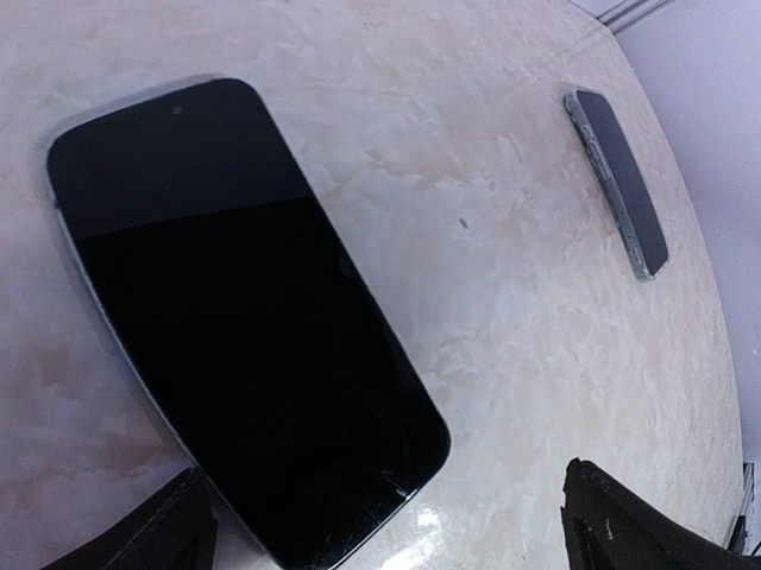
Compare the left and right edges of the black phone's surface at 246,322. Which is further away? the right edge
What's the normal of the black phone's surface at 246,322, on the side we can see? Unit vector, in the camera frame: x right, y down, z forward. x=0.53, y=-0.21, z=-0.82
